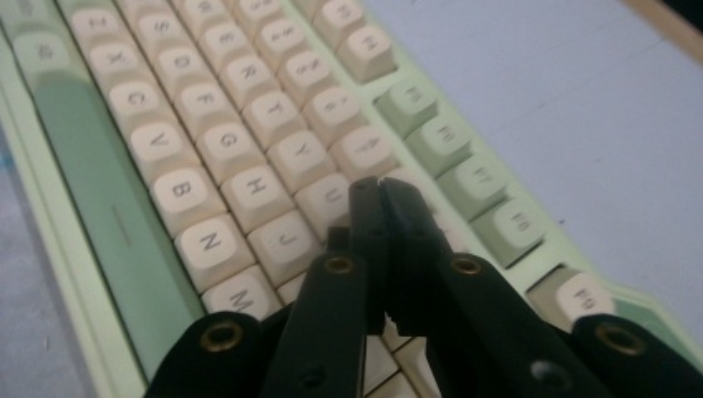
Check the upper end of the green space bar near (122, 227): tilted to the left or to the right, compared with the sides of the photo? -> to the left
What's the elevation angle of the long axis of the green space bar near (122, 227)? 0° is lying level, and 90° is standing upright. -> 0°
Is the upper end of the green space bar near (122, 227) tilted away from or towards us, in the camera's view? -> away from us
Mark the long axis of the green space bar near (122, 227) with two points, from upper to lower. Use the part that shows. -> (56, 77) and (181, 361)
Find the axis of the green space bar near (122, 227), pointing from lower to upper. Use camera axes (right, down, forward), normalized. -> [-0.54, -0.79, 0.29]
